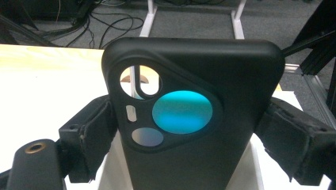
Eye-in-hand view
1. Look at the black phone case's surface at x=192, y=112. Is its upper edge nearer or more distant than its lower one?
Nearer
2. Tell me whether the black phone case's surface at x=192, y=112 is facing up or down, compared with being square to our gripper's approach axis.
Down
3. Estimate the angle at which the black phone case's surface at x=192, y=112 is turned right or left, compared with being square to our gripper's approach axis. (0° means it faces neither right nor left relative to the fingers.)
Left by 1 degree
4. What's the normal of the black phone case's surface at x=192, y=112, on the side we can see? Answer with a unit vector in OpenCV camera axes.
(-0.01, 0.52, -0.85)
